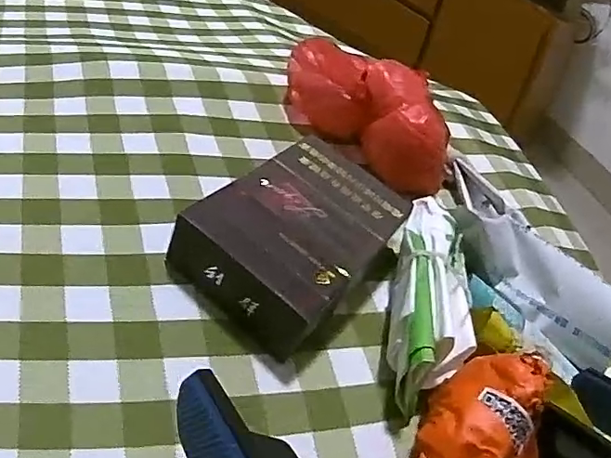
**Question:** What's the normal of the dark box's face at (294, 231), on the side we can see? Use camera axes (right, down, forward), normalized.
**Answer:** x=0.33, y=-0.72, z=-0.61

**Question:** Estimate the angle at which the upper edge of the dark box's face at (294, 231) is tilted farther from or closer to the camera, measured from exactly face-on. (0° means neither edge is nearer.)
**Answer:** 49° farther

